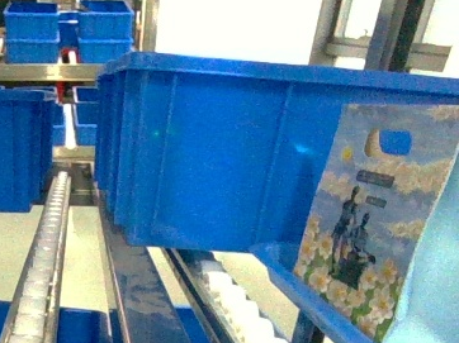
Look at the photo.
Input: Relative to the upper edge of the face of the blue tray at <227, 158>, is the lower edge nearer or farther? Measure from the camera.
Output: Farther
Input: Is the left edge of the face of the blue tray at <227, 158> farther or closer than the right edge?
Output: Closer
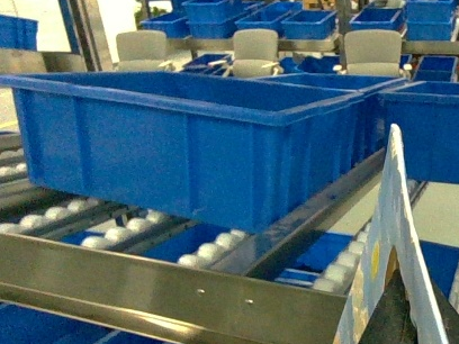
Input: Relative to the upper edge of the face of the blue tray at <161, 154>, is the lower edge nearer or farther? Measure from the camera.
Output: Farther
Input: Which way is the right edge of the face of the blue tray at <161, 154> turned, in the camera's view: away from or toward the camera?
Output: Toward
